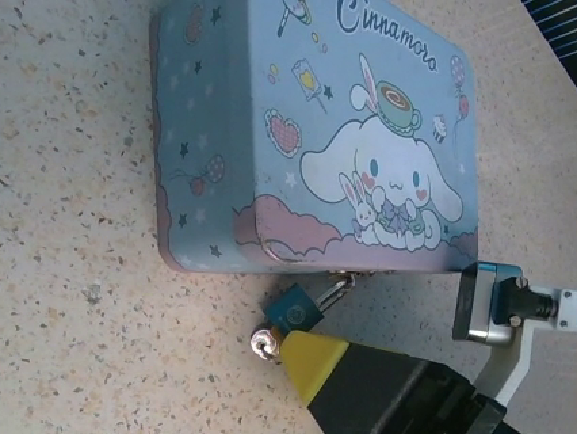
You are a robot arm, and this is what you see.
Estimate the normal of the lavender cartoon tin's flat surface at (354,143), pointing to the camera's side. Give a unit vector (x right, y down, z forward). x=0.68, y=-0.15, z=-0.72
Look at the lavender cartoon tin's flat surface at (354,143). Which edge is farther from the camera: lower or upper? upper
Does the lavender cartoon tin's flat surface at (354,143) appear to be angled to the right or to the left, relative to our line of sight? right
